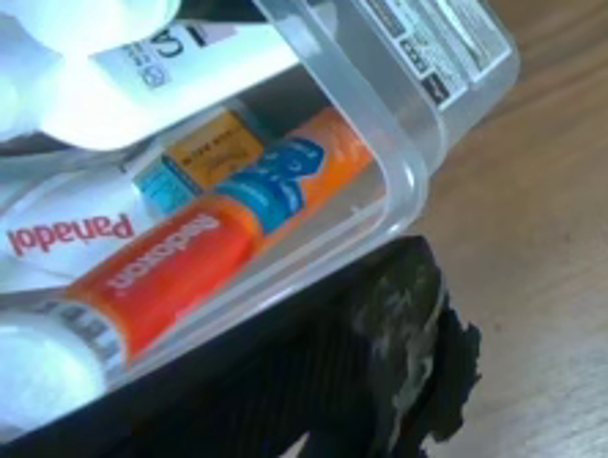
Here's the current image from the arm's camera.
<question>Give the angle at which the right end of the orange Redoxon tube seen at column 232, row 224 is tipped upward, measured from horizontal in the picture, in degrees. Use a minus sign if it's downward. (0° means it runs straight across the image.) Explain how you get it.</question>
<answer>Ends: right column 355, row 132; left column 81, row 337
Result: 37</answer>
